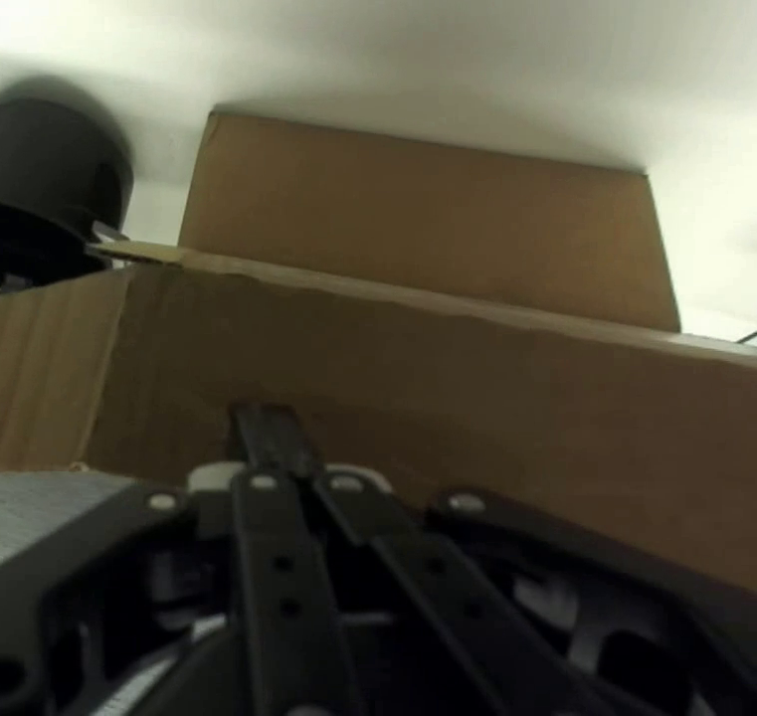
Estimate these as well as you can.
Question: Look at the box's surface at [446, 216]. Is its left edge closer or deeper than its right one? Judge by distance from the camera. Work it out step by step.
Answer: Normal (right, down, forward): (0.28, -0.67, -0.69)
Result: Closer.

